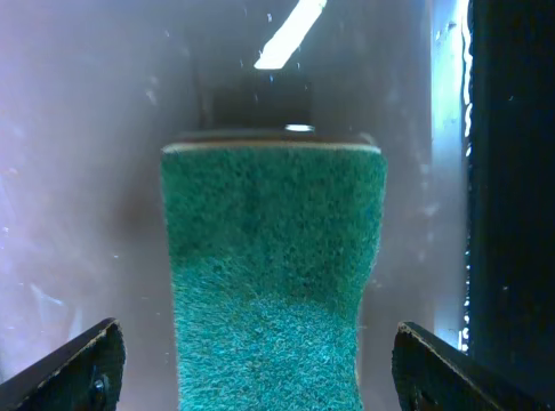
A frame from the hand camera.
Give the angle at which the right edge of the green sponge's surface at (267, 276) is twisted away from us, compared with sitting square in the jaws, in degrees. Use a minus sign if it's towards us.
1
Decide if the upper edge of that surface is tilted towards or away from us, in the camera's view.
towards us
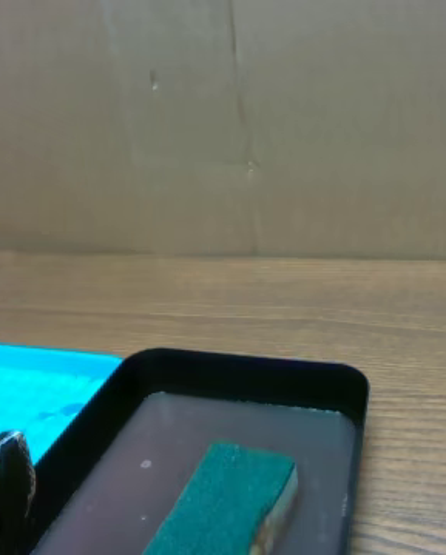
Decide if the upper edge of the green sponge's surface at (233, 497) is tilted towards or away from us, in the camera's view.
away from us
